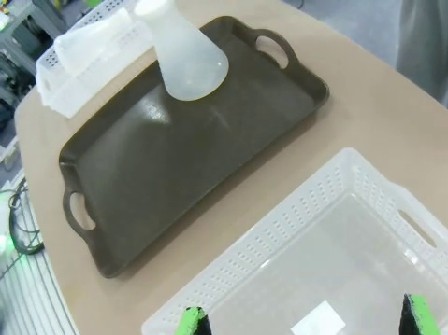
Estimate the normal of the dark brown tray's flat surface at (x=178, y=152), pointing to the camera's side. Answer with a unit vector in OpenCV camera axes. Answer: (-0.36, -0.44, -0.83)
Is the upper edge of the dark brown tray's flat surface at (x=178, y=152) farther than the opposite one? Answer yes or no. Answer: yes
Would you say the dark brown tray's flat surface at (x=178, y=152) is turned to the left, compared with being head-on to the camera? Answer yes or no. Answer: yes
